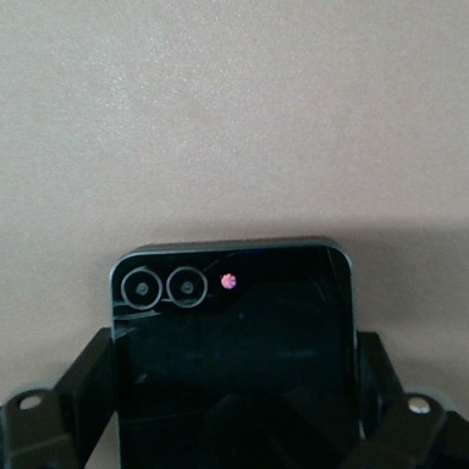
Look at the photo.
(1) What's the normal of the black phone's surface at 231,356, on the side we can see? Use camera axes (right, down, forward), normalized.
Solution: [-0.07, 0.10, -0.99]
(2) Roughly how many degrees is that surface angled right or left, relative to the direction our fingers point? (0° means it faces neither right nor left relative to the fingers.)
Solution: 0 degrees.
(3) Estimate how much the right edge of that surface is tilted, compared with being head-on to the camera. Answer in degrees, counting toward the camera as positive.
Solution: 4
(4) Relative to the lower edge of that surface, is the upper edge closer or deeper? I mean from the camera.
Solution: Closer.
